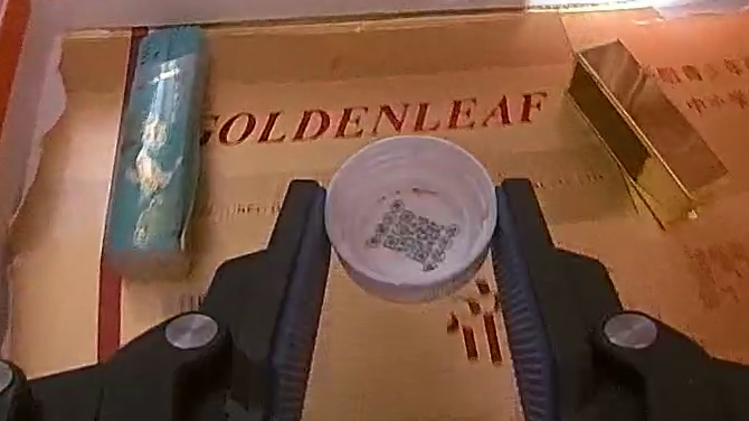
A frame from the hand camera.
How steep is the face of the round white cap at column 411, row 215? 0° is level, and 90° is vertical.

15 degrees.

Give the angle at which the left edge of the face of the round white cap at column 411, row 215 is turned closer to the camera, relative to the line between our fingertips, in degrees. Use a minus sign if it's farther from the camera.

3

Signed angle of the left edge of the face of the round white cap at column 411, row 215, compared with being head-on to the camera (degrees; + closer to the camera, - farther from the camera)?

4

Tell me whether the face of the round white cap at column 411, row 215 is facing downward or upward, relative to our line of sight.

Upward.

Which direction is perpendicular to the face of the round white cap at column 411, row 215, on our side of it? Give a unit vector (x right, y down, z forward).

(0.01, -0.20, -0.98)

